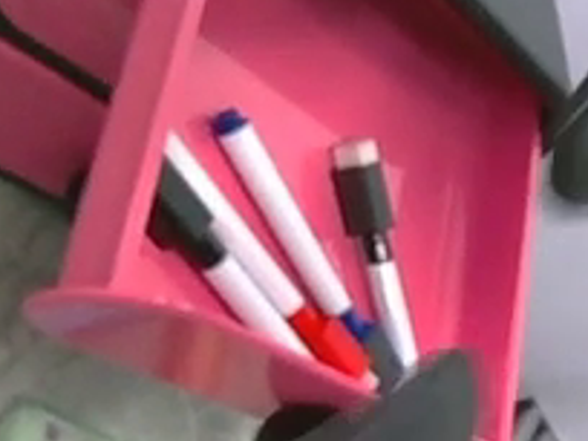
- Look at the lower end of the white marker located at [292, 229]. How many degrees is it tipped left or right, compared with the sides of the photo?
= right by 31 deg
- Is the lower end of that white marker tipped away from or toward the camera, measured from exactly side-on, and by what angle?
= away by 19 deg
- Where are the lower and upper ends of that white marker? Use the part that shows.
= [359, 343] and [221, 111]
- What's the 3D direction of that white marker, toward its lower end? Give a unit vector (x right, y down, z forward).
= (0.46, 0.83, 0.32)
